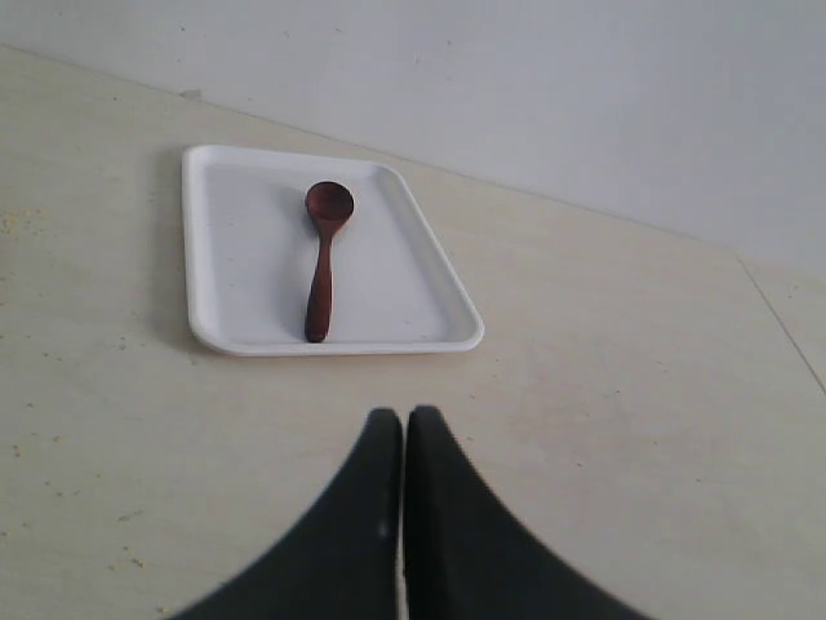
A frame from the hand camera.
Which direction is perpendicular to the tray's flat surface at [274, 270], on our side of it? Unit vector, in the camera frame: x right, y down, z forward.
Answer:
(0.27, -0.77, -0.59)
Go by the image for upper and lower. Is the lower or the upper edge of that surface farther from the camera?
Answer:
Upper.
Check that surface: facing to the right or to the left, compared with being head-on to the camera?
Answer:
Right.
